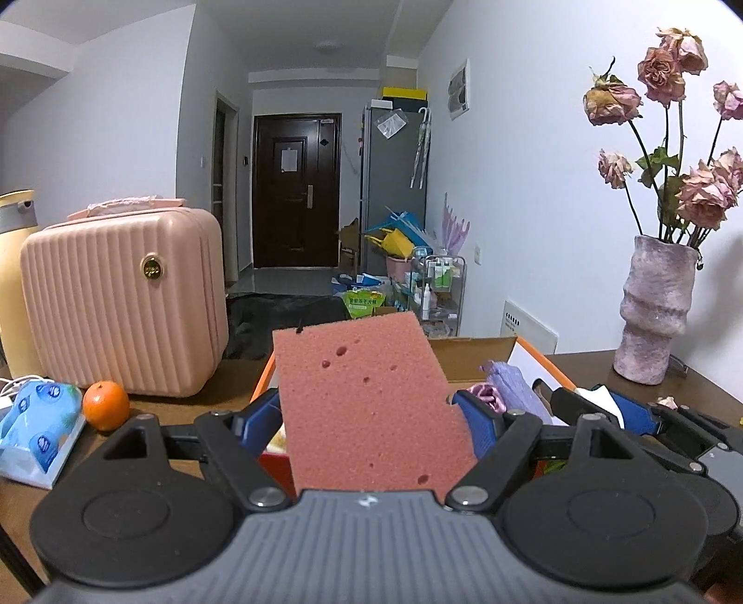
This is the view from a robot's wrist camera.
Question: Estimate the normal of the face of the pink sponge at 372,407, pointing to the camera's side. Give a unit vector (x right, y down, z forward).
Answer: [0.06, -0.74, -0.66]

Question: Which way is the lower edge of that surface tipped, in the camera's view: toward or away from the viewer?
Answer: Toward the viewer

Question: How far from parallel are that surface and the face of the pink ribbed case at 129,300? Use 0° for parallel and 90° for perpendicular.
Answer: 65 degrees

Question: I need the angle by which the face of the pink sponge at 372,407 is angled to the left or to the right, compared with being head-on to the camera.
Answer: 4 degrees to the right

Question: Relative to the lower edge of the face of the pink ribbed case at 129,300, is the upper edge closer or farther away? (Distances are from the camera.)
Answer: Closer

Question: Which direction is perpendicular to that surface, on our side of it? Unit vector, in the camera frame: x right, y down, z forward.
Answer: [0.14, 0.29, -0.95]

